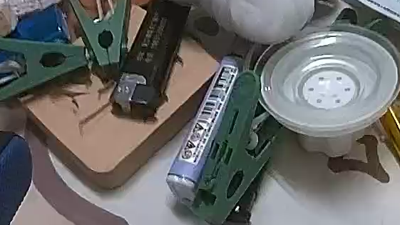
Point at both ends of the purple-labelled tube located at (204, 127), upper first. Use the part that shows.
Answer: (233, 55) and (174, 198)
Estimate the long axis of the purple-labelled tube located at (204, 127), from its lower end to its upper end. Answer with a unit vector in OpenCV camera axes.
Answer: (0.35, -0.83, 0.44)
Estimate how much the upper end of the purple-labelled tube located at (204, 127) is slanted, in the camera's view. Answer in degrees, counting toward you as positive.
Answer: -25
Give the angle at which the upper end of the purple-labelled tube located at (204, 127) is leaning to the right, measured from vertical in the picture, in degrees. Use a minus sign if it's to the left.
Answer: 22
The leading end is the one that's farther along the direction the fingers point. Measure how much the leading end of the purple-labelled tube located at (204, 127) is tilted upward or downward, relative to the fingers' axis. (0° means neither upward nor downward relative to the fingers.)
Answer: Up by 33 deg
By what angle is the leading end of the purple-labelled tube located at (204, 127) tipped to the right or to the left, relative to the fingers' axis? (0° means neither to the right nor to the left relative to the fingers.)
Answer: Right by 22 deg
